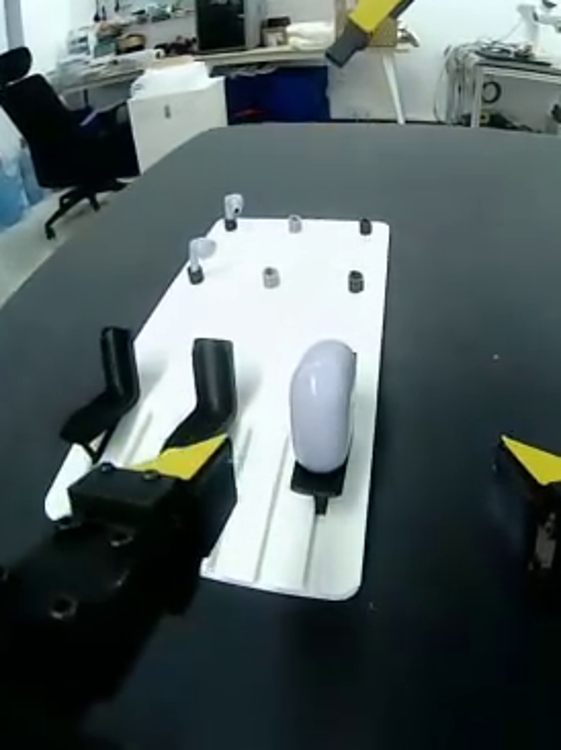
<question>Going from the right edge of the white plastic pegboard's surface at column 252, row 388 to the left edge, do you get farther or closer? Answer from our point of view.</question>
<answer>farther</answer>
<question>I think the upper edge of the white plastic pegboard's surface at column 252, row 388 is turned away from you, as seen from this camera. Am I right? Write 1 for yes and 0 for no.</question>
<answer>1</answer>
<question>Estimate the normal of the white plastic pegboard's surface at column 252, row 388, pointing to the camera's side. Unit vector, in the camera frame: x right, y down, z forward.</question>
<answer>x=-0.12, y=-0.67, z=-0.74</answer>
